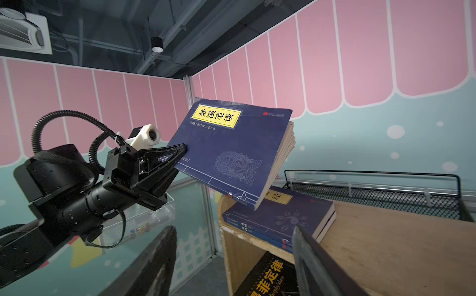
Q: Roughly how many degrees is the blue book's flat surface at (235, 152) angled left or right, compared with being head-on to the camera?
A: left by 23°
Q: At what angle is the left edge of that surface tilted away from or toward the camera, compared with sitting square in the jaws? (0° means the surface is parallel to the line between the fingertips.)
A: away by 21°
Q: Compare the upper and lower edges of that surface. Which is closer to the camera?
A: lower
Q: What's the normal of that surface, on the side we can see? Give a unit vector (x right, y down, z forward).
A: x=-0.33, y=-0.50, z=-0.80
